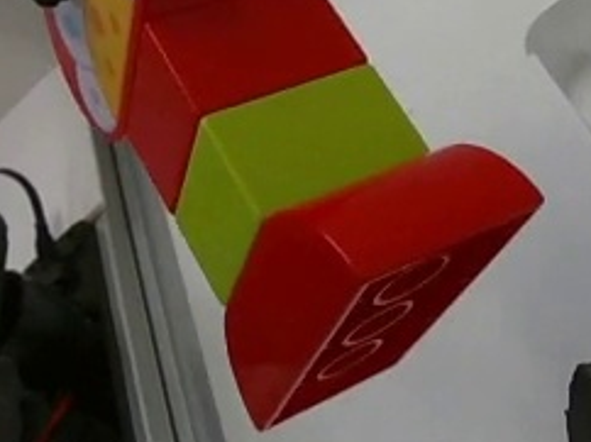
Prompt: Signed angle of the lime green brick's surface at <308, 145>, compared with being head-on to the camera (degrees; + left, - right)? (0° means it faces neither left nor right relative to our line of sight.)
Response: -15

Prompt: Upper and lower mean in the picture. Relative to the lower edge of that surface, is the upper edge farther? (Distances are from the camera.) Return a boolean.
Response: true

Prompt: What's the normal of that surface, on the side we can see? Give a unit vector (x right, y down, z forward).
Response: (0.21, -0.48, -0.85)

